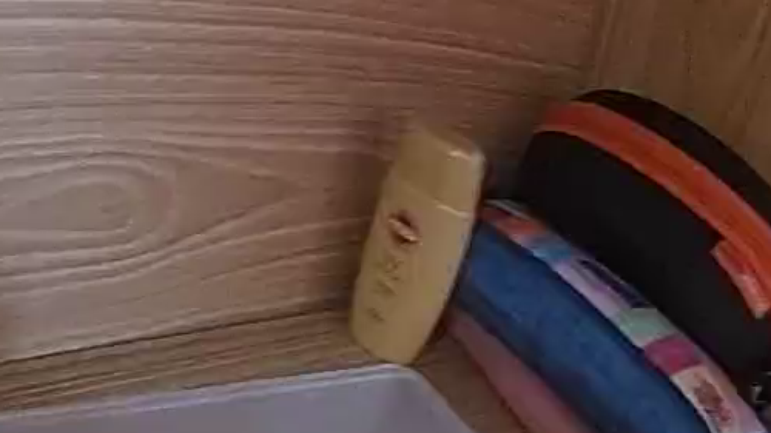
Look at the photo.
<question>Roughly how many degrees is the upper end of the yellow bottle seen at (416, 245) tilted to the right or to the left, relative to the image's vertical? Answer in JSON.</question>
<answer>{"direction": "right", "degrees": 16}</answer>
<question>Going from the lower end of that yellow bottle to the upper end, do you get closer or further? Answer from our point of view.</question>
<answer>Closer</answer>
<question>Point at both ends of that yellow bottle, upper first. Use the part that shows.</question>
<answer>(446, 131) and (381, 358)</answer>
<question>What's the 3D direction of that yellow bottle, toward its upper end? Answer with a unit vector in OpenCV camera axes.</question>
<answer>(0.27, -0.90, -0.33)</answer>
